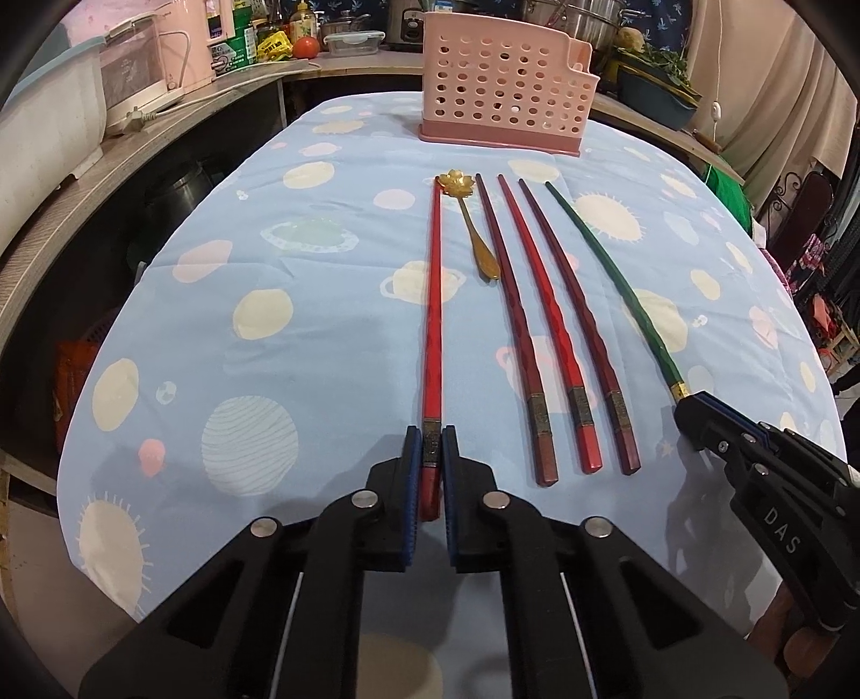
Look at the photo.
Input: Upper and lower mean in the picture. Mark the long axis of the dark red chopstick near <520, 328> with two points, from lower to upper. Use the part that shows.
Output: <549, 485> and <477, 174>
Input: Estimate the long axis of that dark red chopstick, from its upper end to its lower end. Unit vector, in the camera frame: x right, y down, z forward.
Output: (0.03, 0.84, -0.54)
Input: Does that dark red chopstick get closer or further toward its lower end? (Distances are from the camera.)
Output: closer
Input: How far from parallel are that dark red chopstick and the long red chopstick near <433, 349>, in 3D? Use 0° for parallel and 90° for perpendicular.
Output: 3°
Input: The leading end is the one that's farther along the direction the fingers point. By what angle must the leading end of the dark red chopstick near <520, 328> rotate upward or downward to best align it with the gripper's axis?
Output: turn it 41° down
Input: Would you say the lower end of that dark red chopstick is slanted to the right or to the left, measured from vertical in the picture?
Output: right
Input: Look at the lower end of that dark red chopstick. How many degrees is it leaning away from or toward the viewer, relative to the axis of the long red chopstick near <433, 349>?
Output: 2° away
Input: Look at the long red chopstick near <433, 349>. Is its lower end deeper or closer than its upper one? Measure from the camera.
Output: closer
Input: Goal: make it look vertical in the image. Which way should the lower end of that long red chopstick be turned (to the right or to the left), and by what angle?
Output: turn it 1° right
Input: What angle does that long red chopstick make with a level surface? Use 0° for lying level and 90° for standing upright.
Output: 1°
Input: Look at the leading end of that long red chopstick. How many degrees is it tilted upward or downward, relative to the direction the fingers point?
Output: 41° up
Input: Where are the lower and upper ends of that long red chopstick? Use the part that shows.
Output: <429, 520> and <436, 178>
